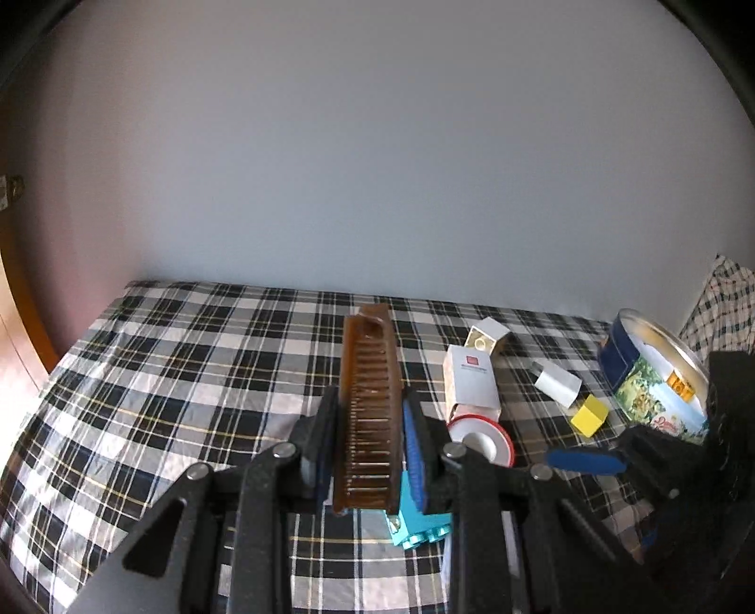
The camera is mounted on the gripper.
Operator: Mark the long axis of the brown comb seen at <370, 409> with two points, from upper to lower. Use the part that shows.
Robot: <370, 303> and <370, 513>
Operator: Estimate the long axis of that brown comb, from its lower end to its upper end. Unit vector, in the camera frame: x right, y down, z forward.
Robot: (-0.01, -0.70, 0.71)
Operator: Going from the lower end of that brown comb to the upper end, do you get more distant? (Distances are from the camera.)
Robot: Yes
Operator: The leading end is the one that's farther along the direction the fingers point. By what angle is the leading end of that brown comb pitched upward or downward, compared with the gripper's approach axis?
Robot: Up by 32 degrees
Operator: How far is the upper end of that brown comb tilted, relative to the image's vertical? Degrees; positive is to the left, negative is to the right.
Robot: 0
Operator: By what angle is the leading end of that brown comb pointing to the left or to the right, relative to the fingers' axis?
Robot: Right by 1 degree
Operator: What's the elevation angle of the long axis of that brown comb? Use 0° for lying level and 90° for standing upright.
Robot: 13 degrees
